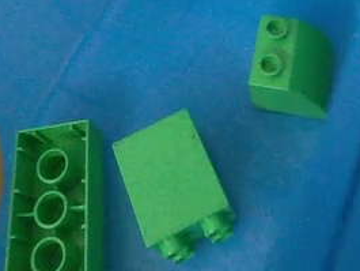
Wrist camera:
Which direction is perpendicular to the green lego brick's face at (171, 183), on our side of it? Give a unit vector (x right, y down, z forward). x=-0.21, y=-0.22, z=-0.95
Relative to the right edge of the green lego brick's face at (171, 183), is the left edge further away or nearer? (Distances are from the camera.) further away
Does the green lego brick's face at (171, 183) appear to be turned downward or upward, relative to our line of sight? upward
